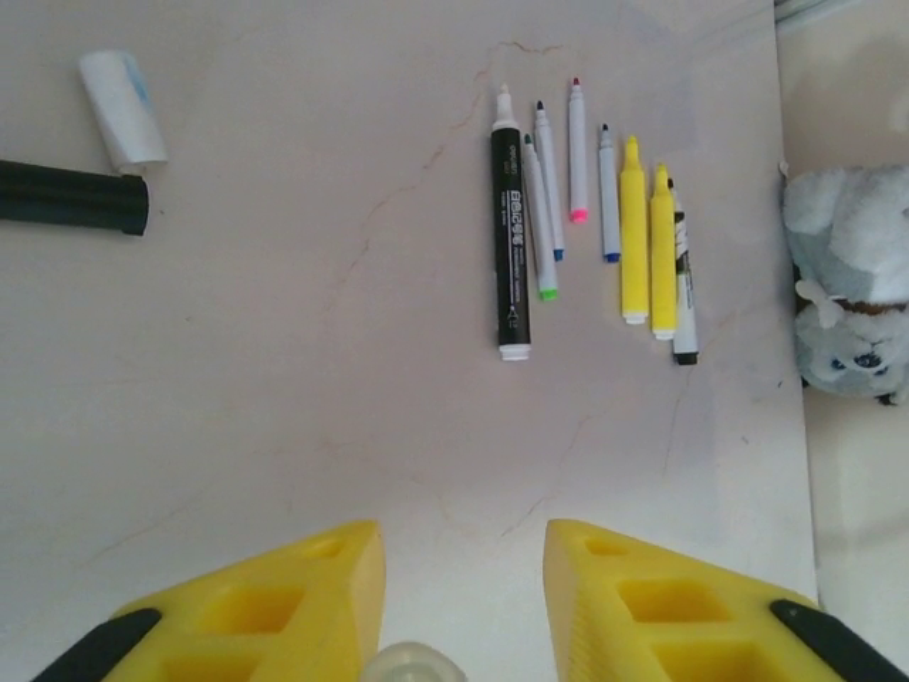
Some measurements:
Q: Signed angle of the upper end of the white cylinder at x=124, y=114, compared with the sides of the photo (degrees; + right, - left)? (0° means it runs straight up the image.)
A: -21
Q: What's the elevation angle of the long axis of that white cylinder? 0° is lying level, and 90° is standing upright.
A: 1 degree
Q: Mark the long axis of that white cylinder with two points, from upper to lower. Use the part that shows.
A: x=100, y=50 and x=145, y=172
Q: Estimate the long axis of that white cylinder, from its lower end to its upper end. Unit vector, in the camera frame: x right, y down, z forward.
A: [-0.27, -0.94, -0.19]
